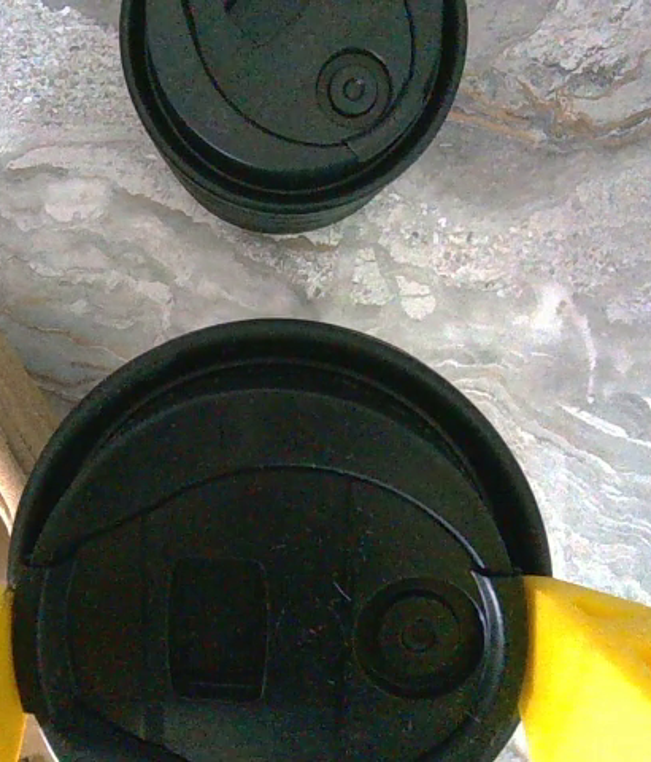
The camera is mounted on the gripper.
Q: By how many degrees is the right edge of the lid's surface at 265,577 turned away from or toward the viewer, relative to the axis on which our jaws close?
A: toward the viewer by 1°
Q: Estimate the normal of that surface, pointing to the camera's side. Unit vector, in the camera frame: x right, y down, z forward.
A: (0.07, 0.06, -1.00)
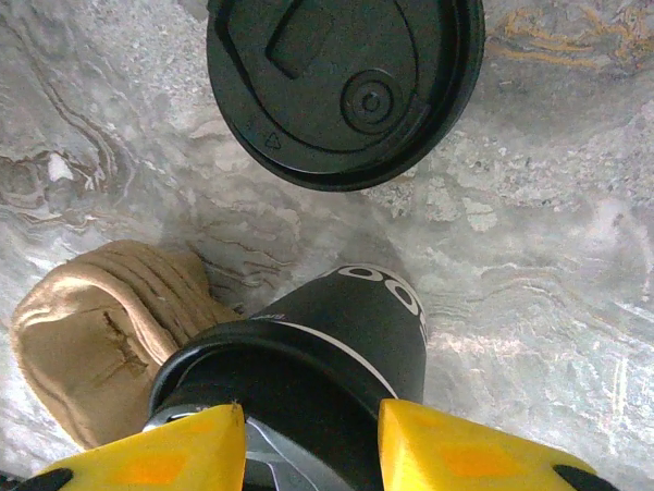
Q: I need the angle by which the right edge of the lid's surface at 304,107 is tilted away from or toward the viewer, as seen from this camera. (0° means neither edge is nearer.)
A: toward the viewer by 20°
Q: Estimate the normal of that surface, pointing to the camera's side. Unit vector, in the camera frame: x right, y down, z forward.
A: (-0.29, 0.34, -0.89)
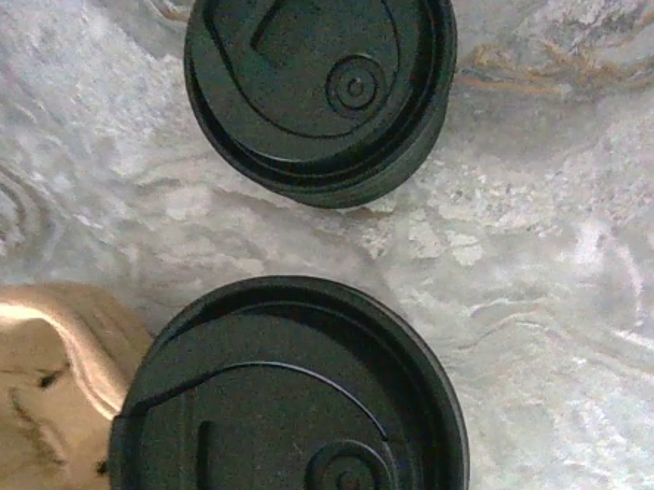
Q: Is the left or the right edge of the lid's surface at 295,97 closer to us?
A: the right edge
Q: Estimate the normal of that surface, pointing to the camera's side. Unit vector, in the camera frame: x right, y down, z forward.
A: (-0.17, 0.00, -0.99)
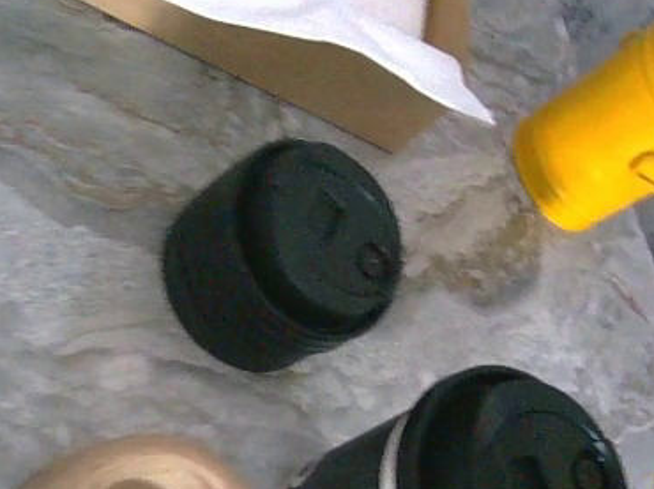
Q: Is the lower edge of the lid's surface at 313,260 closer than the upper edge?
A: yep
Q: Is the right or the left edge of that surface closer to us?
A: the left edge
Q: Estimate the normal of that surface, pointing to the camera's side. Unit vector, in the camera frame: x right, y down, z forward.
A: (0.64, -0.32, -0.70)
